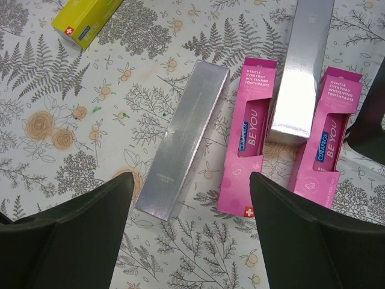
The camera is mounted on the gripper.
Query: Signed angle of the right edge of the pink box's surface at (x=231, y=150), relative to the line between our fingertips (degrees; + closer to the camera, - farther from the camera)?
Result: 8
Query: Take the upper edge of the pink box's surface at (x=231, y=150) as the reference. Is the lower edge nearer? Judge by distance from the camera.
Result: yep
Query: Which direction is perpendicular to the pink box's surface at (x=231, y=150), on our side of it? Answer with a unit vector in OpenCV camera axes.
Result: (-0.14, -0.23, -0.96)
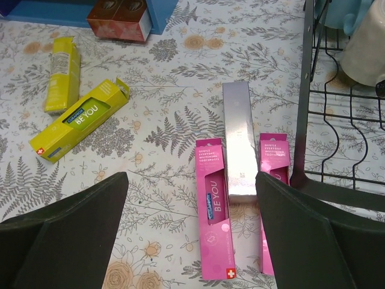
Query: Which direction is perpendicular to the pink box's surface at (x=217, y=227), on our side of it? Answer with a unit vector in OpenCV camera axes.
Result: (-0.13, -0.44, -0.89)
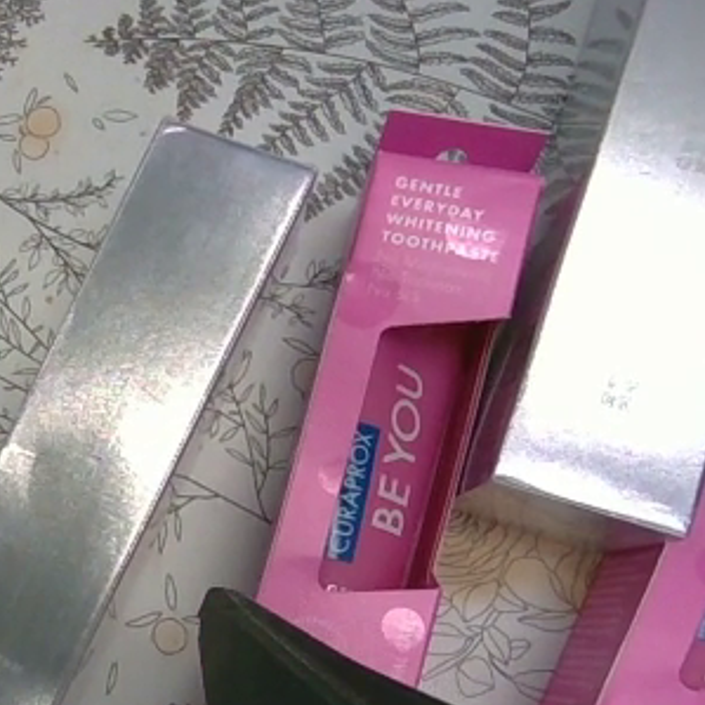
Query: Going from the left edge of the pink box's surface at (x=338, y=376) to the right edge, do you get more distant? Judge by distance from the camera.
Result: yep
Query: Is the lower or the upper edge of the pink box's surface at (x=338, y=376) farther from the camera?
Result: the upper edge
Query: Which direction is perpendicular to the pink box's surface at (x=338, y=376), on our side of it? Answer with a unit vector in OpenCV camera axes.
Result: (0.15, -0.27, -0.95)
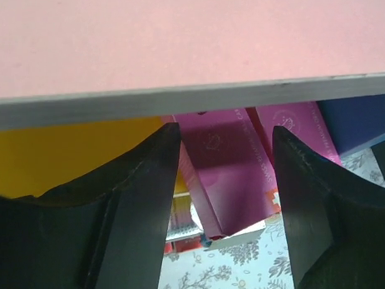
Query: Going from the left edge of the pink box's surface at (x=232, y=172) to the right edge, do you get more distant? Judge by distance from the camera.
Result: yep
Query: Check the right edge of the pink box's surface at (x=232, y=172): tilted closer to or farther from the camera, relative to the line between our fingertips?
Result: farther from the camera
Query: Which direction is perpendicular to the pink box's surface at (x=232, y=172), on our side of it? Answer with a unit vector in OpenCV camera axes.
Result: (0.19, -0.23, -0.95)
